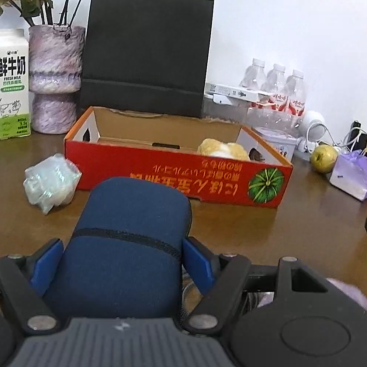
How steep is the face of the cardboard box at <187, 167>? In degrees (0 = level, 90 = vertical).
89 degrees.
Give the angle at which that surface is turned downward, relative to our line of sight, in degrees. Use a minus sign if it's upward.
26
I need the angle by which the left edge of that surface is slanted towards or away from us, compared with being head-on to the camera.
Towards us by 10 degrees.
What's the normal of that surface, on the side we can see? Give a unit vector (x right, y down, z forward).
x=0.14, y=0.48, z=-0.86
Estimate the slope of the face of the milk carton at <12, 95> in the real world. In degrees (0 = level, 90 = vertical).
89 degrees.
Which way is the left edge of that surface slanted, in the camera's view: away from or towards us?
Towards us.
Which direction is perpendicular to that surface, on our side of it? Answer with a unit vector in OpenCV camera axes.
x=0.71, y=0.41, z=-0.58
